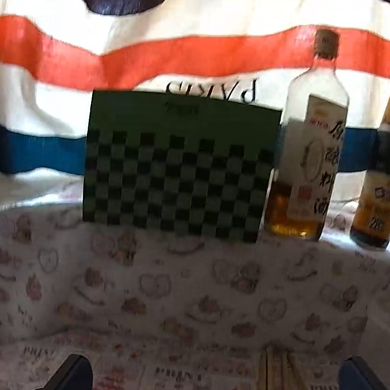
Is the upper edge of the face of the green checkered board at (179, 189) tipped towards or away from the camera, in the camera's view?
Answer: towards
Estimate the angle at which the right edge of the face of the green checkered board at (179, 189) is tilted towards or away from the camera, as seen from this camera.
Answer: towards by 5 degrees
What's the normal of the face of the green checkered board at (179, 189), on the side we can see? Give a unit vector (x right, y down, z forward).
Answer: [-0.03, 0.21, -0.98]
